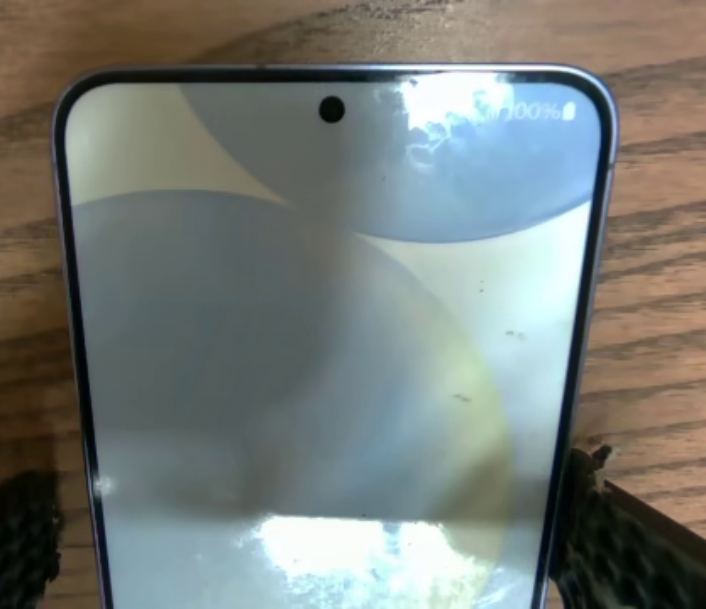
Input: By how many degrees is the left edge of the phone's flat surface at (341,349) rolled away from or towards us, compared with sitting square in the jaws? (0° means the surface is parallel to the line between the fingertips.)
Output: 1 degree away.
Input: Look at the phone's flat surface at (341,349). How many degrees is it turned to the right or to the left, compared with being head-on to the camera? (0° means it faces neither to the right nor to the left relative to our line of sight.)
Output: 5 degrees right.
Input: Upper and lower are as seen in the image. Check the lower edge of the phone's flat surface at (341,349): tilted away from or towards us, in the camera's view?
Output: Away.
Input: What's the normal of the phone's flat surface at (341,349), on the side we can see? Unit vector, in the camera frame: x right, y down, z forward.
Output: (0.11, 0.27, -0.96)
